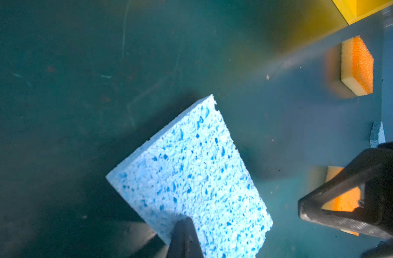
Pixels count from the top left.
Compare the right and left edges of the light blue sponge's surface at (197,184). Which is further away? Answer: The right edge
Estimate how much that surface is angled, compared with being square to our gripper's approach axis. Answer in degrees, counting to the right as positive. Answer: 27
